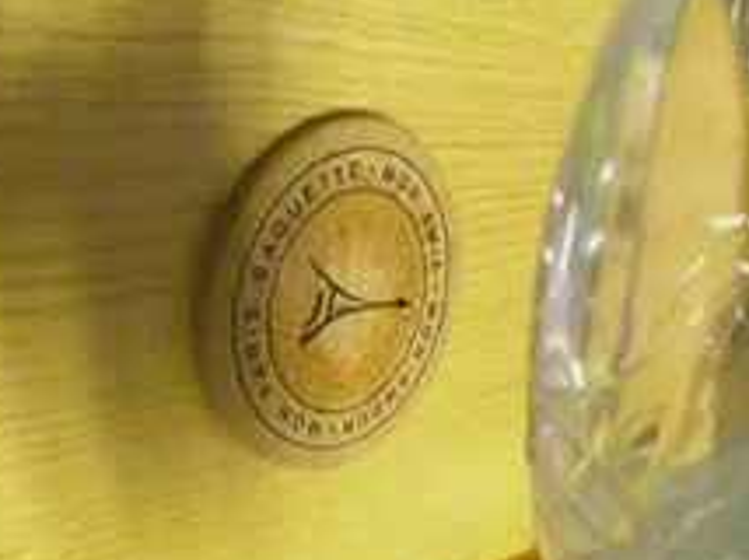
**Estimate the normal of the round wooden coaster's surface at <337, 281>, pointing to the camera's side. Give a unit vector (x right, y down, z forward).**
(0.78, 0.11, -0.61)

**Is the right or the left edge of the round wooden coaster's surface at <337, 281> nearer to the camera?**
Left

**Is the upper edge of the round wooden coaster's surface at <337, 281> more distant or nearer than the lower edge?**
Nearer

